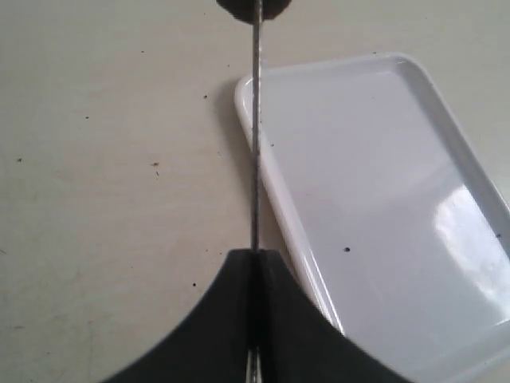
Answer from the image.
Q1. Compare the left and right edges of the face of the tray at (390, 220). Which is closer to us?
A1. Left.

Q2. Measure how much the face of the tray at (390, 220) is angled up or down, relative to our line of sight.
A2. Up by 23°.

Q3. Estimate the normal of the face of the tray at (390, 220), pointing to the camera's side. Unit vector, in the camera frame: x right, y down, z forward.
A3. [0.23, -0.39, -0.89]

